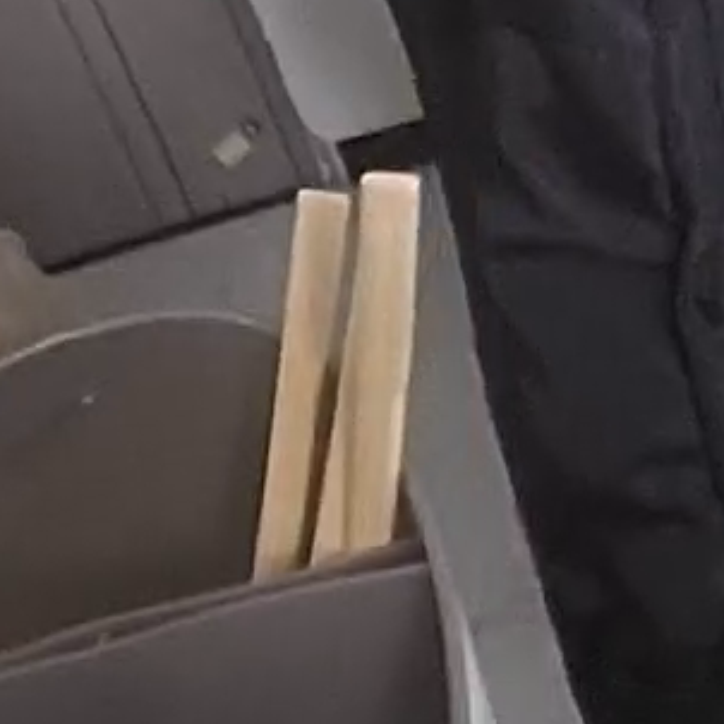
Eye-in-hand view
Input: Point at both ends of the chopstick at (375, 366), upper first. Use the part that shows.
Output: (387, 170) and (359, 563)
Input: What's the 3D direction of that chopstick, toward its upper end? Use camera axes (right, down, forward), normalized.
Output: (0.08, -0.92, -0.39)
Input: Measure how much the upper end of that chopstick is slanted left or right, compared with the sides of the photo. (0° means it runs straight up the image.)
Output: Right by 4 deg.
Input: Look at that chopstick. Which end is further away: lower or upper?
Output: Lower.
